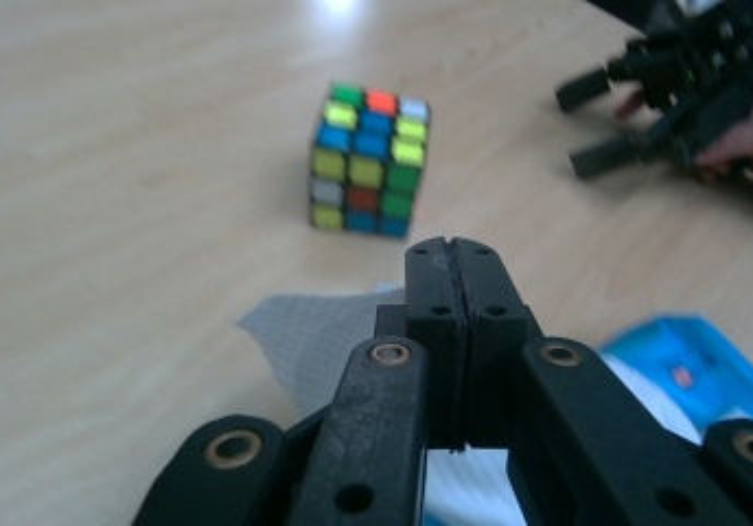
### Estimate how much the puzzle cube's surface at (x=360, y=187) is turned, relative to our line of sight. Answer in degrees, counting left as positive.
10

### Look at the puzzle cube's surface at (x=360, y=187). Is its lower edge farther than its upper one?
Yes

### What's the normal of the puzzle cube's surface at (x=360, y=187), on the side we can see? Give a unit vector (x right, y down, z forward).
[-0.10, 0.76, -0.64]

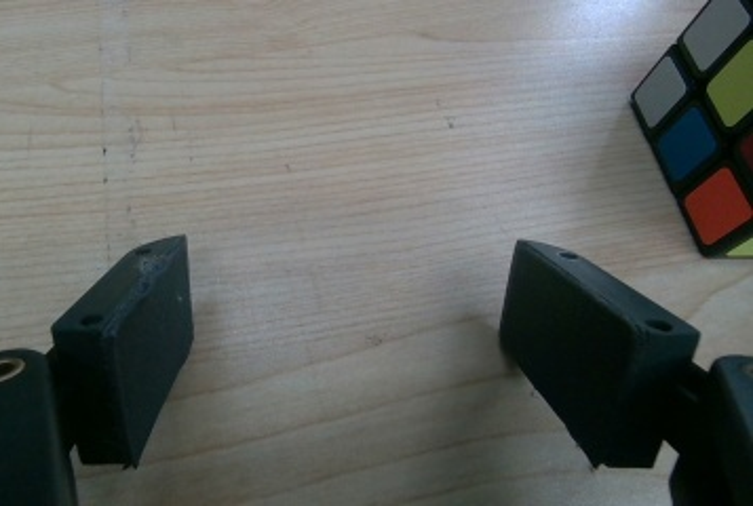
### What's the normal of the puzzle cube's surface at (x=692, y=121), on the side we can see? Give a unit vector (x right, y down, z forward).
[-0.99, 0.00, -0.17]

